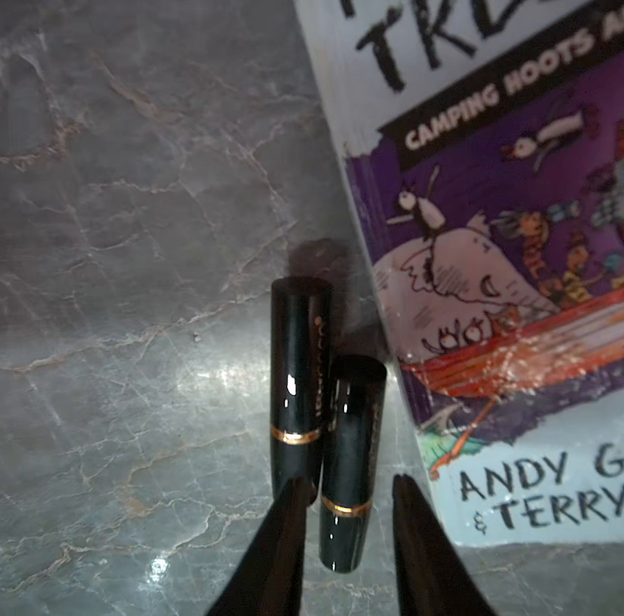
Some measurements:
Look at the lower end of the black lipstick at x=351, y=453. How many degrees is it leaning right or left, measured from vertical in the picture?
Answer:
left by 7°
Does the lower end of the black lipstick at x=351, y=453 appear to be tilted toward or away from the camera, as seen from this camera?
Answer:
away from the camera
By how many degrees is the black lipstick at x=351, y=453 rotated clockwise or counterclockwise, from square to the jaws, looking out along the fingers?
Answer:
clockwise by 6°
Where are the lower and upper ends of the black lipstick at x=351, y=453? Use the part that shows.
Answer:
x=336, y=571 and x=363, y=355
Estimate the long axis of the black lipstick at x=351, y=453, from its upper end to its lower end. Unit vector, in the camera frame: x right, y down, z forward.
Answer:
x=-0.08, y=0.95, z=0.31
